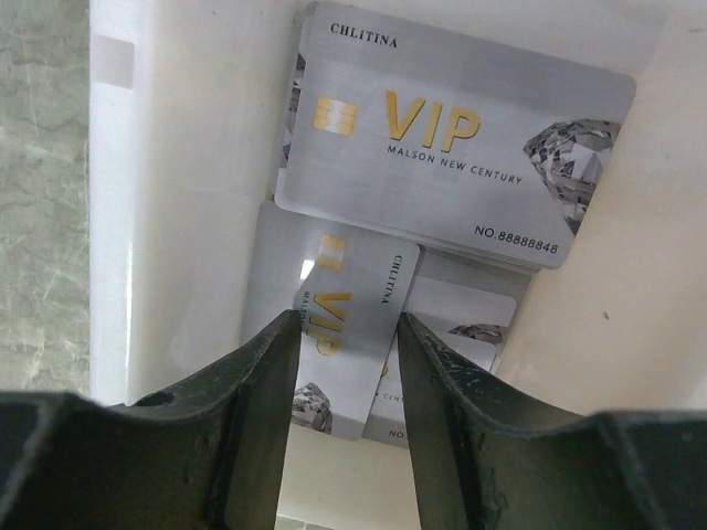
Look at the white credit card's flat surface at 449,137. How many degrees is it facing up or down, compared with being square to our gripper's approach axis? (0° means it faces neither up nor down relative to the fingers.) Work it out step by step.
Normal (right, down, forward): x=-0.06, y=0.29, z=-0.96
Fingers: x=0.01, y=-0.76, z=0.65
Result: 33° up
